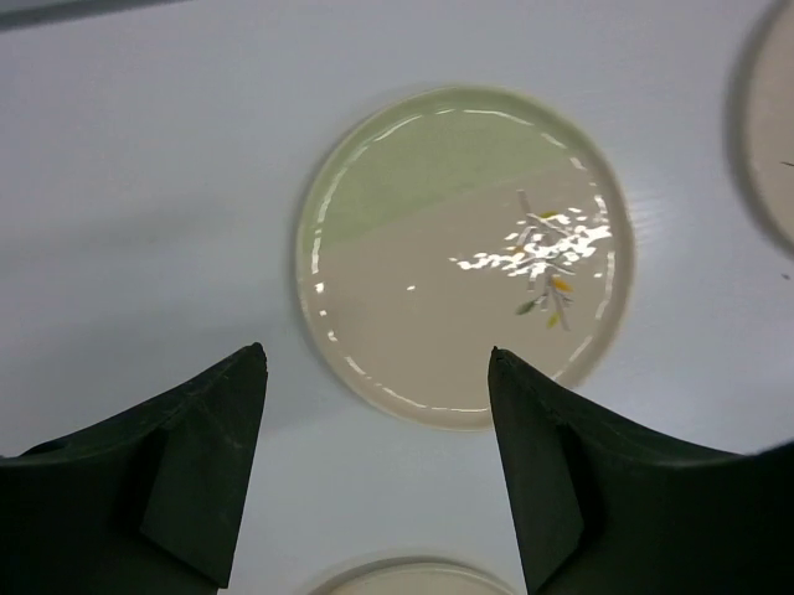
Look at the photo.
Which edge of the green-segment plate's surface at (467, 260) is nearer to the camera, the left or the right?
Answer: left
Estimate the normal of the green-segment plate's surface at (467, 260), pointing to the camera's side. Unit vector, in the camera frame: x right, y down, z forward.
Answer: x=0.10, y=0.08, z=-0.99
